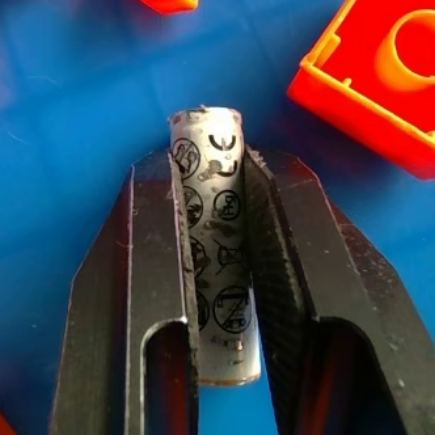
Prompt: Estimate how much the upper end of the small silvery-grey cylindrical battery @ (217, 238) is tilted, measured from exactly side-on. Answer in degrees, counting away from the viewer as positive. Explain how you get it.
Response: Ends: upper (204, 107); lower (232, 385)
Axis, lower to upper (right, down, forward): x=-0.09, y=-1.00, z=-0.03
Result: -4

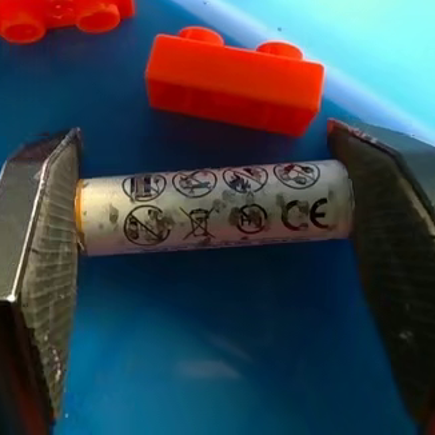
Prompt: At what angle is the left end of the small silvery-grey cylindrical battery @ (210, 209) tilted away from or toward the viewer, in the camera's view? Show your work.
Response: Ends: left (76, 216); right (352, 201)
Axis, right to left (right, down, forward): x=-1.00, y=0.07, z=-0.05
Result: Toward by 2 deg

